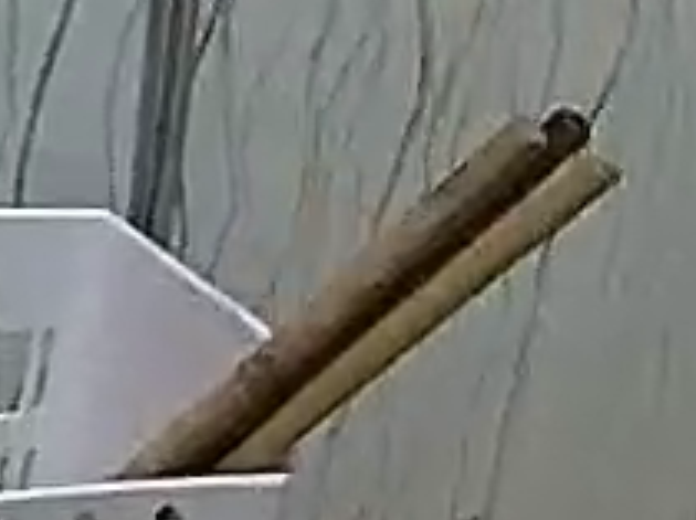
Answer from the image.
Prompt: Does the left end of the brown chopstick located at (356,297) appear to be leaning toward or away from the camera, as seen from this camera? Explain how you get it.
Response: Ends: left (137,487); right (570,103)
Axis, right to left (right, down, forward): [-0.71, 0.62, 0.32]
Result: Away from the camera

